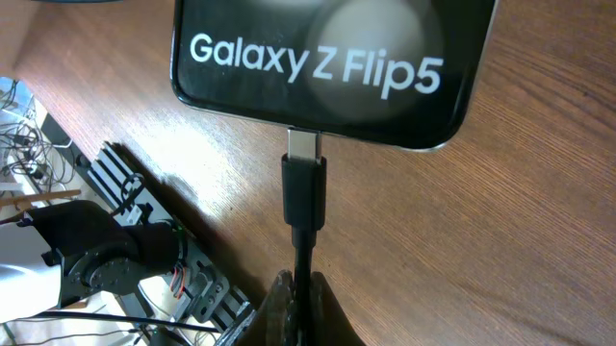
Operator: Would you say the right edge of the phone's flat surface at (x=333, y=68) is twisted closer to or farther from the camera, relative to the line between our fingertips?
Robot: closer to the camera
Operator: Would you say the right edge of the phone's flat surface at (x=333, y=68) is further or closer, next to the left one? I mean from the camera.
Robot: closer
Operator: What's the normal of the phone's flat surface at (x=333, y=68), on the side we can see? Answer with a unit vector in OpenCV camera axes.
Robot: [-0.31, 0.10, -0.94]
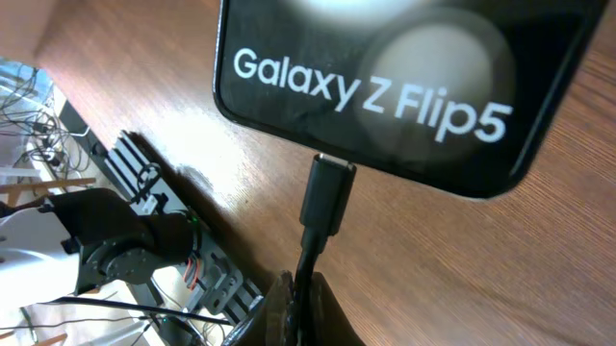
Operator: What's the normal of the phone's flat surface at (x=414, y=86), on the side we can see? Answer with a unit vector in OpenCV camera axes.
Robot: [-0.41, 0.19, -0.89]
